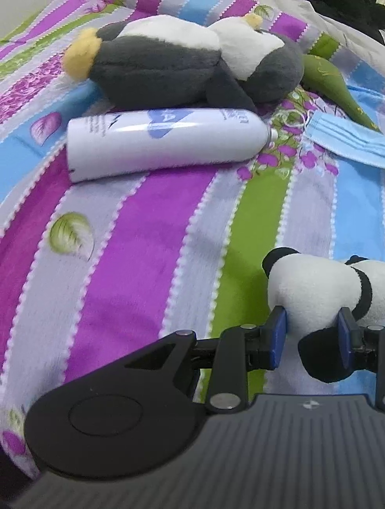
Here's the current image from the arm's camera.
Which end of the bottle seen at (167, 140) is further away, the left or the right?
the right end
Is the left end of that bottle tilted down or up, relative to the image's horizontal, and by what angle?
down by 7 degrees
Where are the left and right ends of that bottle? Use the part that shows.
(66, 157) and (271, 134)
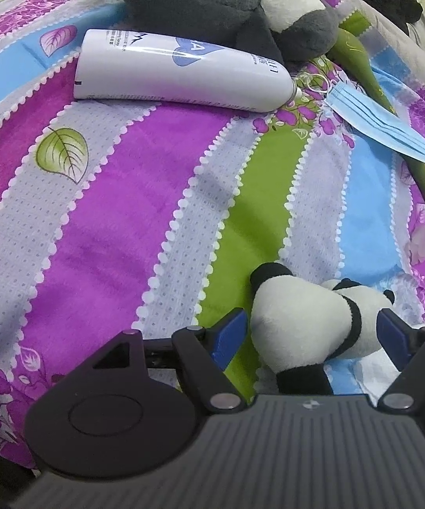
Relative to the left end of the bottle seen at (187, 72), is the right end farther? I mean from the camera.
yes
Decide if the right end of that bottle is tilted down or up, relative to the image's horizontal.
down
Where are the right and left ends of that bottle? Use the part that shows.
(297, 97) and (77, 64)
